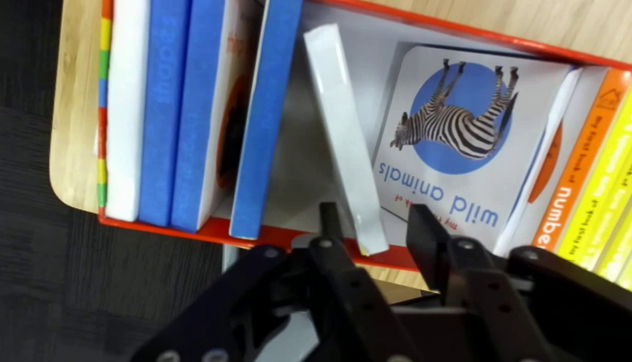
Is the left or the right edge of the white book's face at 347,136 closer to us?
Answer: Left
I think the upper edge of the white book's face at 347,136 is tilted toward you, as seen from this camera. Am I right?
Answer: Yes
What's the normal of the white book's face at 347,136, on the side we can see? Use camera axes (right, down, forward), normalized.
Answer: (0.07, 0.36, -0.93)
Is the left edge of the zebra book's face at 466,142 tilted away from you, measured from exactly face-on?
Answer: Yes
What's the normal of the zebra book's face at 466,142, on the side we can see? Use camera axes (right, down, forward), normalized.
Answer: (-0.78, 0.04, -0.63)
